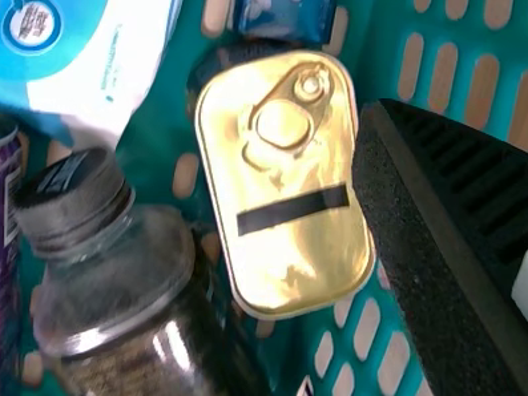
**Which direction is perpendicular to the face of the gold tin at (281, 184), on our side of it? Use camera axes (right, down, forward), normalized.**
[0.26, 0.44, -0.86]

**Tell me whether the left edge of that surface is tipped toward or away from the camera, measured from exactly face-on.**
toward the camera

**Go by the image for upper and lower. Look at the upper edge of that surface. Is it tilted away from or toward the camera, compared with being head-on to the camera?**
toward the camera

